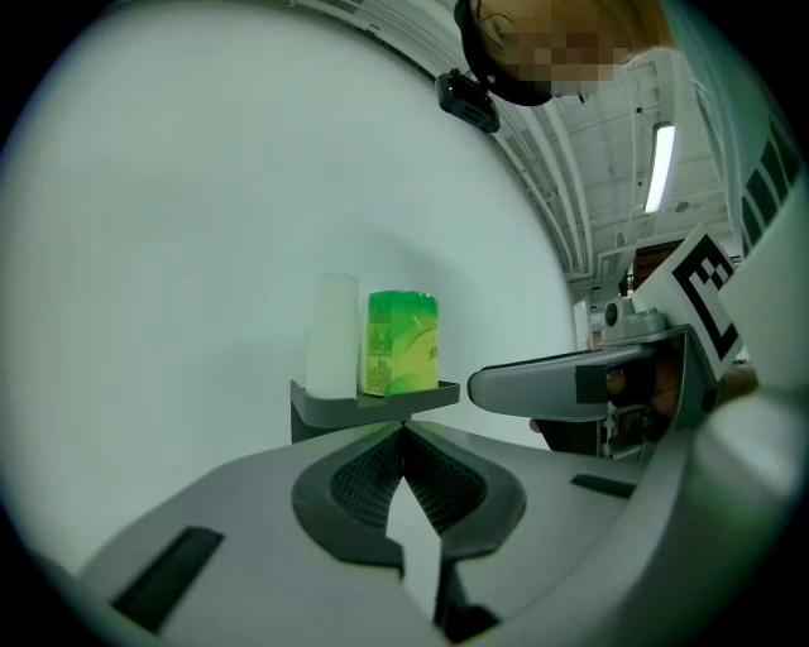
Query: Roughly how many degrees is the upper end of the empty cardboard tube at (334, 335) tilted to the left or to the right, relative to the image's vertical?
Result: 4 degrees right
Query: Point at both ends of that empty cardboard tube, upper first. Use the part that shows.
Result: (339, 274) and (331, 398)
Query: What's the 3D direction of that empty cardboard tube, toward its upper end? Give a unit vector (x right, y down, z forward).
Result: x=0.03, y=-0.99, z=0.13
